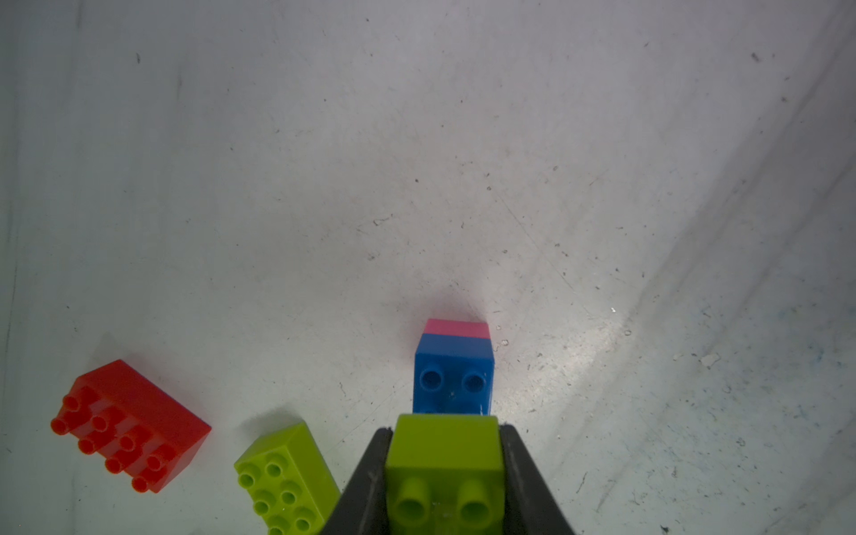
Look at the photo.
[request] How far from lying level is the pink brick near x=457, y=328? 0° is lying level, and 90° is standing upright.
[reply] 2 degrees
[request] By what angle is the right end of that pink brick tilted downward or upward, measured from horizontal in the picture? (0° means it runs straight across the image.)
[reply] 5 degrees down
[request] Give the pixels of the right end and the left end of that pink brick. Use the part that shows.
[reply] x=490, y=331 and x=424, y=325
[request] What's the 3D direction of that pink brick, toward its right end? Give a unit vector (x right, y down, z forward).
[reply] [0.99, 0.09, -0.05]
